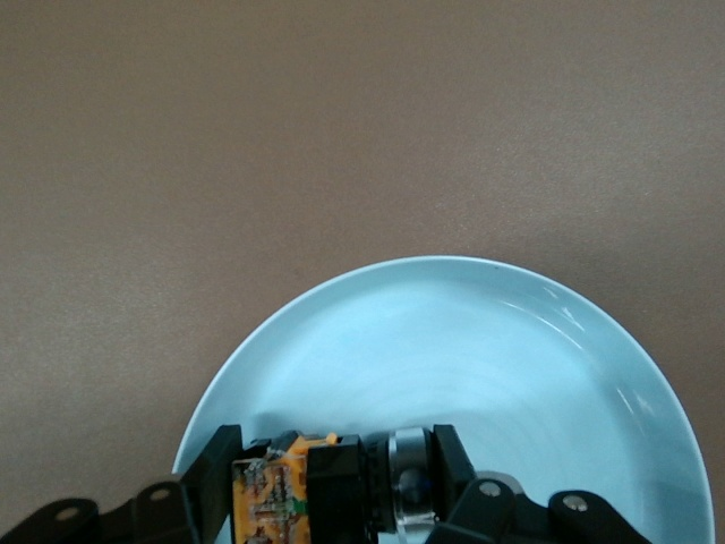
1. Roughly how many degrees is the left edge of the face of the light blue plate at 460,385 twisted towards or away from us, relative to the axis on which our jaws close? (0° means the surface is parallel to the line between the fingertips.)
2 degrees towards
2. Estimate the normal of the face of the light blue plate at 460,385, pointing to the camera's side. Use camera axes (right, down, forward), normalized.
x=0.02, y=-0.07, z=-1.00
